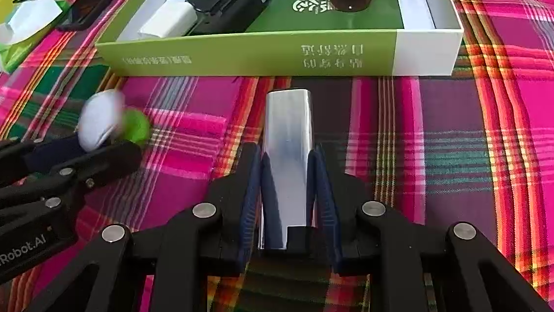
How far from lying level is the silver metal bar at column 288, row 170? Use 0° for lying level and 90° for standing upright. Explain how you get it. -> Ends: upper column 289, row 89; lower column 286, row 251
Axis, lower to upper (right, down, forward): [0.04, -0.89, 0.44]
Up: [-0.20, -0.44, -0.88]
Result: 0 deg
